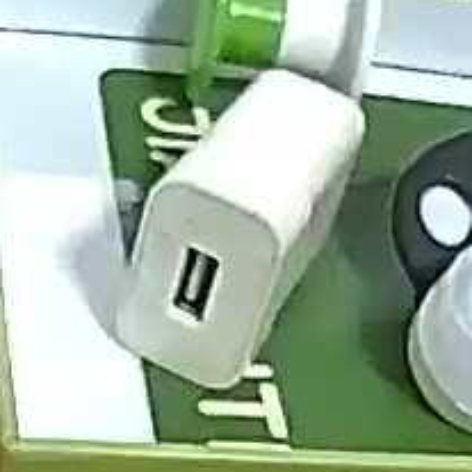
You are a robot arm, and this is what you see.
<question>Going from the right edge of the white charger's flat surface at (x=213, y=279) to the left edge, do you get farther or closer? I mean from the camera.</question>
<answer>Farther.</answer>
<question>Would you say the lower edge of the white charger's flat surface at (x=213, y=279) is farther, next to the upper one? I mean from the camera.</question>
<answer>Yep.</answer>
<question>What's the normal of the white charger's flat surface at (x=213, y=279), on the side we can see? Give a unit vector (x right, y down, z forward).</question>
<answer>(-0.34, 0.51, -0.79)</answer>
